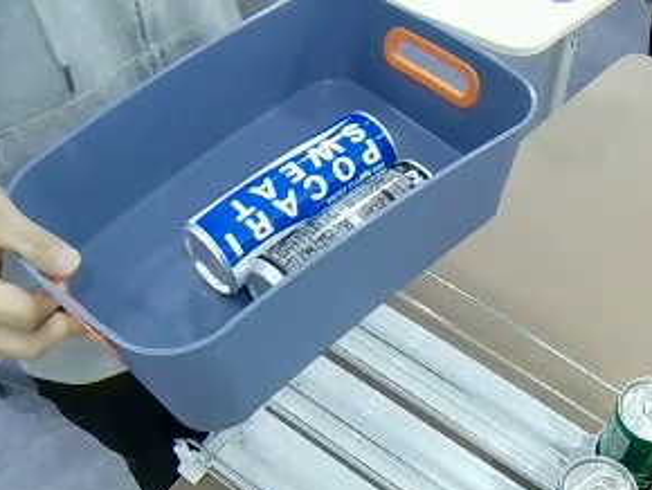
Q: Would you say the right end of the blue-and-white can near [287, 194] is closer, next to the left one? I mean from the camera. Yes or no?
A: no
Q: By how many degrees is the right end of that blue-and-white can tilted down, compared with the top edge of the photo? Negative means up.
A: -35
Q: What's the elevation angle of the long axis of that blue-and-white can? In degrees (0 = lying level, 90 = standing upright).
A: 1°
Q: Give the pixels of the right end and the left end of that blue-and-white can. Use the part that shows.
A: [386, 129] and [192, 263]
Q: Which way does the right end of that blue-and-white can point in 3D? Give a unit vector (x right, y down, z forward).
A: [0.74, -0.54, 0.40]
